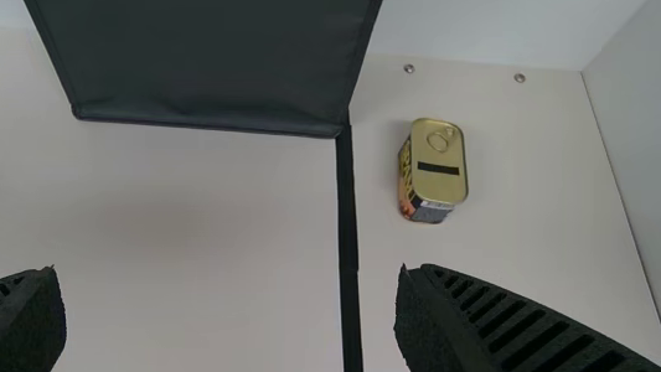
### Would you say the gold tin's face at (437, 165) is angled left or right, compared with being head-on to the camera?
Right.

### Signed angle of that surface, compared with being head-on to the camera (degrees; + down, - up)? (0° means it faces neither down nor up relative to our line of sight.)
-34

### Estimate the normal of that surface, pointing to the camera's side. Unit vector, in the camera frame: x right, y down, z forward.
(0.16, -0.51, -0.85)

